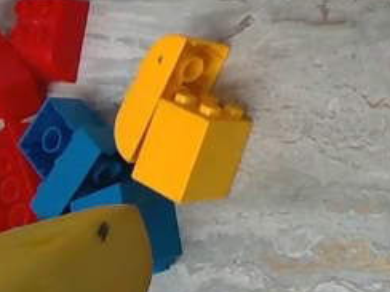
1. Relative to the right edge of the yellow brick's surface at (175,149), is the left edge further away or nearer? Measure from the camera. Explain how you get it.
Normal (right, down, forward): (-0.65, 0.00, -0.76)
Result: further away
